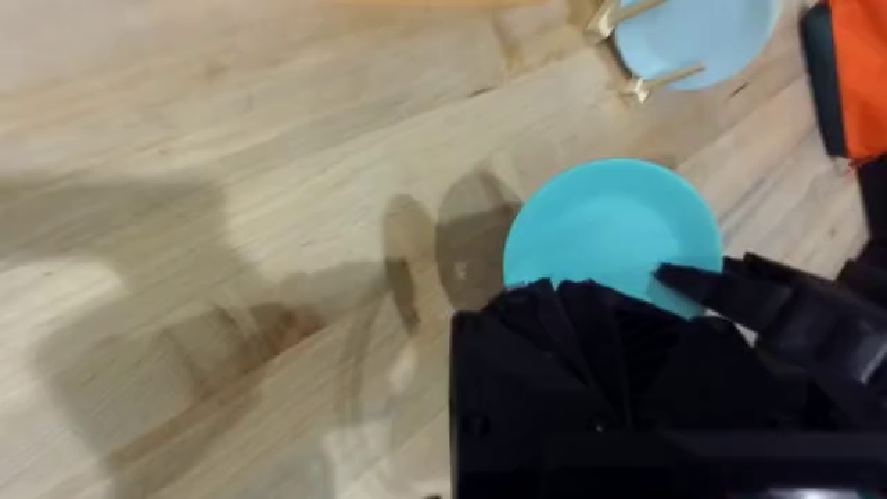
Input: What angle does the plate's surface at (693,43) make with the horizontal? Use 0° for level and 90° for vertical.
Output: 79 degrees
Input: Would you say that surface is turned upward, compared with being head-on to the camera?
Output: no
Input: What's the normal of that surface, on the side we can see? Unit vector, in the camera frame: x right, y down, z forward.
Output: [-0.43, 0.70, -0.57]
